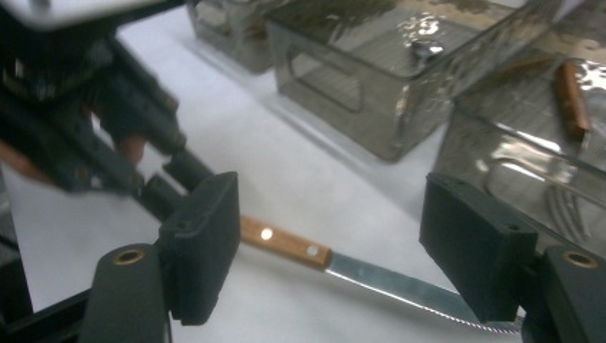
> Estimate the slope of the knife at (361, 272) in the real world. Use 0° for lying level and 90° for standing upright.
7°.
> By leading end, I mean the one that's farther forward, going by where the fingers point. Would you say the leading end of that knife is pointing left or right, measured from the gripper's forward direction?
Left.
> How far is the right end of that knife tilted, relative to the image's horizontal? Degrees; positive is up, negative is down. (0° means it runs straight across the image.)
-21
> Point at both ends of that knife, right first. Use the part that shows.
(519, 332) and (237, 225)
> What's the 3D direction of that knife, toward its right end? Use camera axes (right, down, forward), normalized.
[0.93, 0.31, -0.20]
